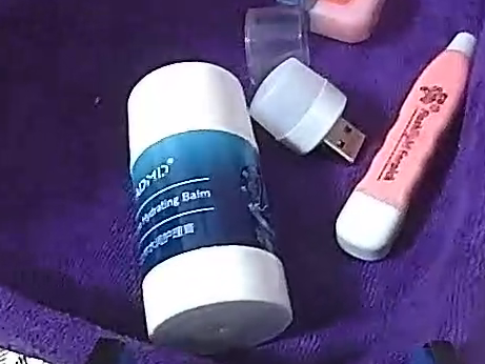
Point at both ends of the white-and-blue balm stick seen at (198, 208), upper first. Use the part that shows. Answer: (178, 62) and (221, 353)
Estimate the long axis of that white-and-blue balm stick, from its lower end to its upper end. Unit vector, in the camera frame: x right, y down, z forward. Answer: (-0.16, -0.83, 0.54)
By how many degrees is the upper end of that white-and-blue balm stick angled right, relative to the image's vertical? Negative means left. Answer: -8
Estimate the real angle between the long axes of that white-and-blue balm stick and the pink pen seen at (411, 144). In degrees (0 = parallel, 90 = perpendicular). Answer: 40 deg
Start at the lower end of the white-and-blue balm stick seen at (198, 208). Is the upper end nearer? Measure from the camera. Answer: no
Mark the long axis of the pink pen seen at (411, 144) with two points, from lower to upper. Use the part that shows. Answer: (352, 255) and (468, 33)
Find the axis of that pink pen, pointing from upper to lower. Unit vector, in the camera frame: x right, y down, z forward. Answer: (-0.51, 0.76, -0.41)
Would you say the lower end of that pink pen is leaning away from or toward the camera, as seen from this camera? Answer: toward
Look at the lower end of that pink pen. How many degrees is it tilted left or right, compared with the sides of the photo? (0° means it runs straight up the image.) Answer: 27 deg left
